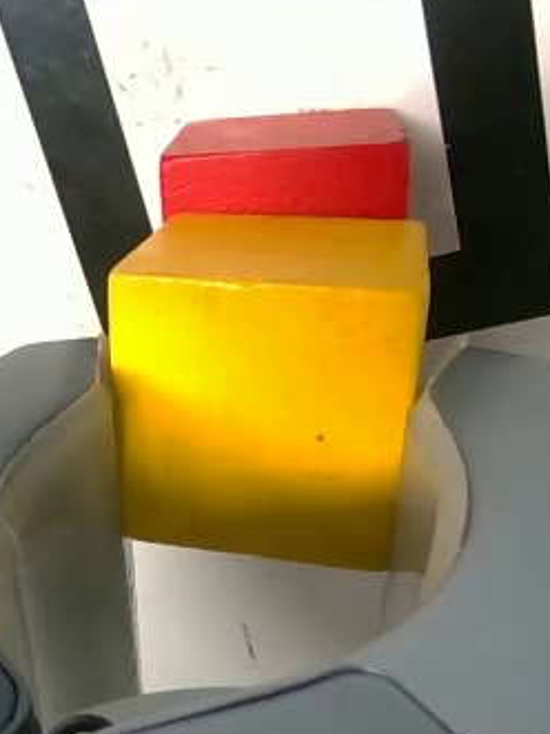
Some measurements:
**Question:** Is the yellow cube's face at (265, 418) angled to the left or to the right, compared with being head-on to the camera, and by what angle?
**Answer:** To the left by 9°

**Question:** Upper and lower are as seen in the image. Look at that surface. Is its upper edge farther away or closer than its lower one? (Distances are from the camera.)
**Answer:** Closer

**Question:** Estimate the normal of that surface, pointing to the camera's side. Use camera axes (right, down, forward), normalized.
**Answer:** [-0.14, 0.28, -0.95]

